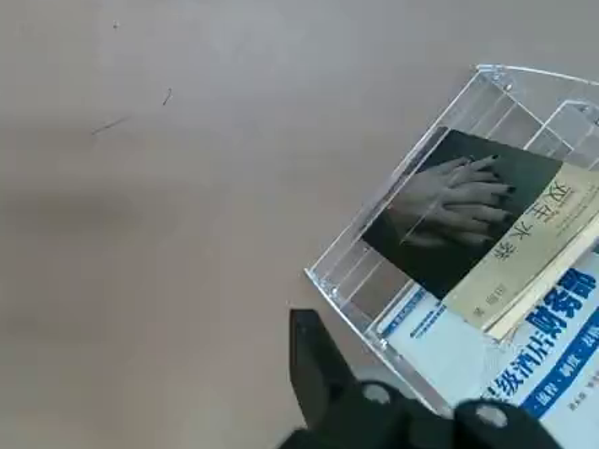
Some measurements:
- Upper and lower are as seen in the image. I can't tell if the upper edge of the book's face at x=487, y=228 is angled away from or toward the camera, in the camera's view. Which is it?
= Away.
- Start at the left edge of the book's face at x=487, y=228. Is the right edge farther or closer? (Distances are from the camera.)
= Closer.
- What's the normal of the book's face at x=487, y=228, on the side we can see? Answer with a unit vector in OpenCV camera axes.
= (-0.67, -0.53, -0.52)
